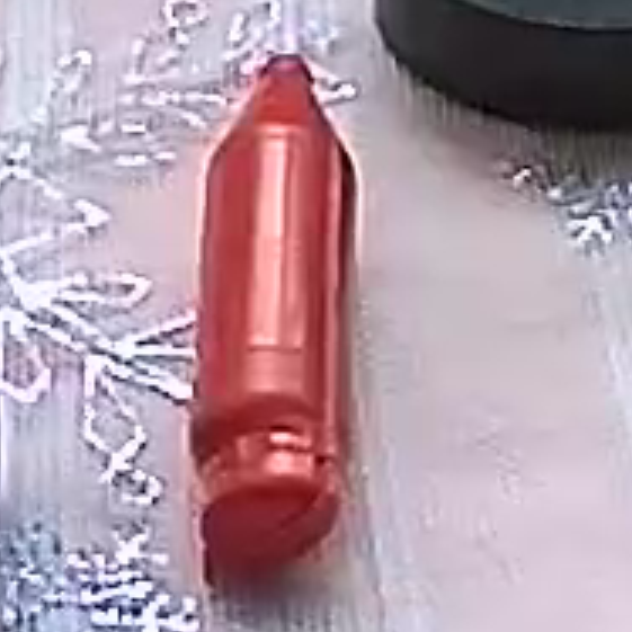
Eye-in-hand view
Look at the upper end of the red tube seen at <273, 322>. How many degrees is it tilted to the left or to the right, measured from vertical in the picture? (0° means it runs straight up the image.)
2° right
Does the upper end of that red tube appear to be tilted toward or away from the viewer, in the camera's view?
Away
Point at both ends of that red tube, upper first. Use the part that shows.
<281, 58> and <265, 584>
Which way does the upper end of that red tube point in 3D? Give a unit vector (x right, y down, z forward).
x=0.01, y=-0.71, z=0.70
